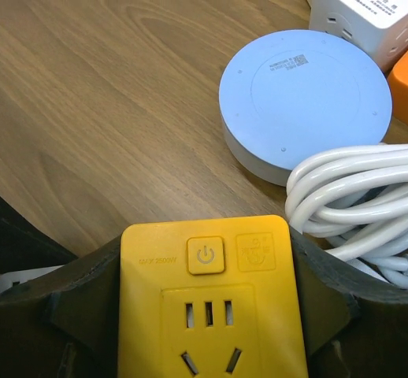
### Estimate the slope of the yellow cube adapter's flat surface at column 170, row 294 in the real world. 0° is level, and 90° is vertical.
8 degrees

